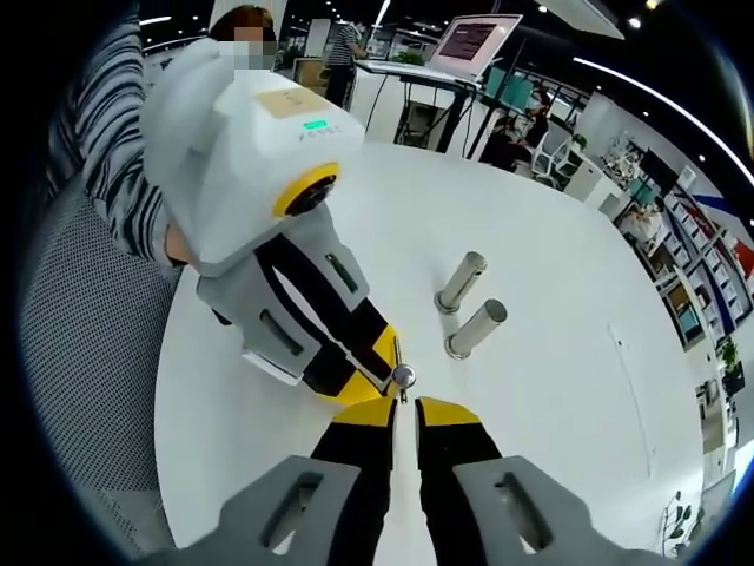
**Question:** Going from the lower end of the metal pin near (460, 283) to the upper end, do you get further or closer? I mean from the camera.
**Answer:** Closer.

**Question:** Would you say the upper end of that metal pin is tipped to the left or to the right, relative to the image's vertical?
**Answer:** Right.

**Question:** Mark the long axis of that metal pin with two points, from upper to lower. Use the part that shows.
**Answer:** (480, 254) and (440, 311)

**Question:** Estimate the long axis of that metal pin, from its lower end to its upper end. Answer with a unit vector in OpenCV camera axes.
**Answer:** (0.19, -0.61, -0.77)

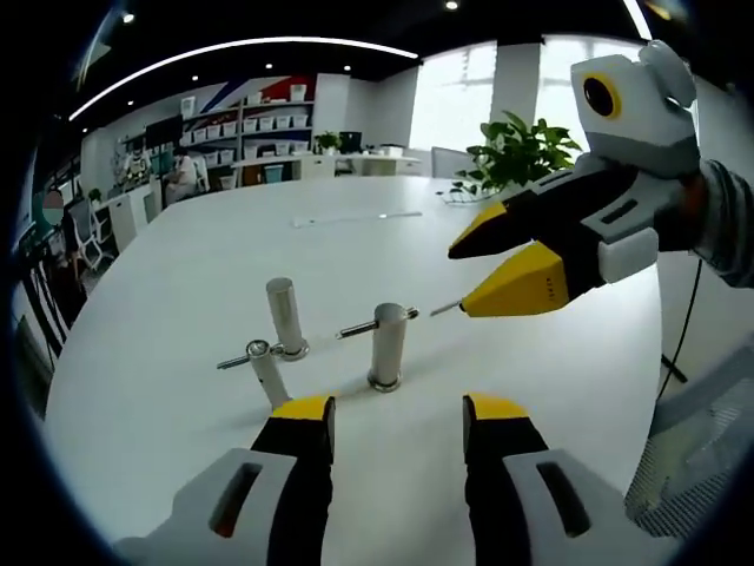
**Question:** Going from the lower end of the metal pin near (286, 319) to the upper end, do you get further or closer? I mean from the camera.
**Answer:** Closer.

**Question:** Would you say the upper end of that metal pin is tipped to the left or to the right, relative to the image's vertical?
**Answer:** Left.

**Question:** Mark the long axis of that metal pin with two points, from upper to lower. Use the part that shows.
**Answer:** (276, 278) and (297, 359)

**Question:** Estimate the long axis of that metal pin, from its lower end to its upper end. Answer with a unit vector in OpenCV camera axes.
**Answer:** (0.02, -0.85, -0.53)

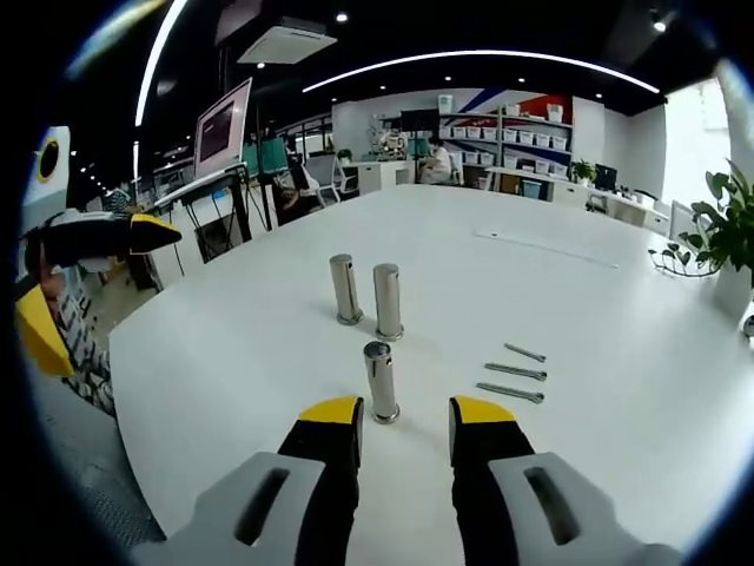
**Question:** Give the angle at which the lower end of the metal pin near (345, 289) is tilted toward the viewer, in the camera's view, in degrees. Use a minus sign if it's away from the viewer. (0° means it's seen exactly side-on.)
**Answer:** -31

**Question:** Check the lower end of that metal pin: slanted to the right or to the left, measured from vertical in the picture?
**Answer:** Right.

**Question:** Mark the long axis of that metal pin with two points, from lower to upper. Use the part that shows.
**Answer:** (351, 325) and (339, 254)

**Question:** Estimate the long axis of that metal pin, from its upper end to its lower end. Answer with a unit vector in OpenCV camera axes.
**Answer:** (0.07, 0.86, 0.50)

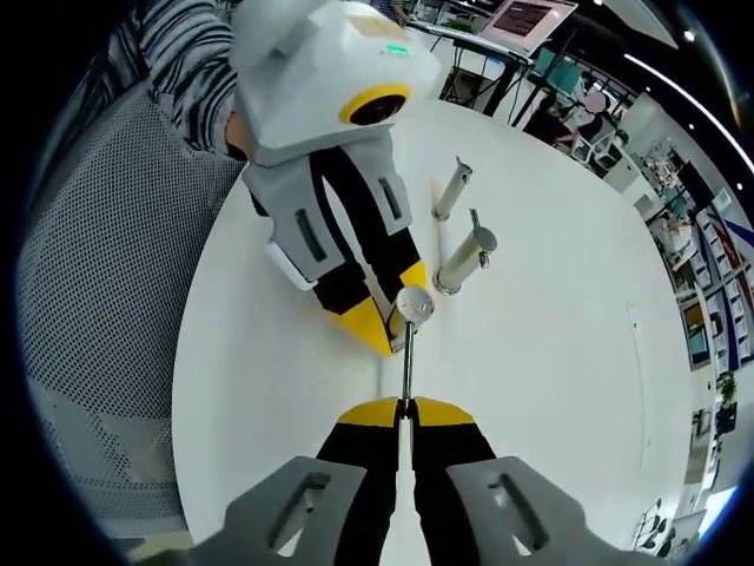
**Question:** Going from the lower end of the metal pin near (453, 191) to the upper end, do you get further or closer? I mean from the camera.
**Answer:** Closer.

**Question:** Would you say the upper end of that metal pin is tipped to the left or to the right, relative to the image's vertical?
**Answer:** Right.

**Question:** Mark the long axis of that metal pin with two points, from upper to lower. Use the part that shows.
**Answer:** (468, 163) and (437, 219)

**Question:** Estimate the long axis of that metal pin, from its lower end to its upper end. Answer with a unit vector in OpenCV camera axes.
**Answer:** (0.16, -0.44, -0.88)

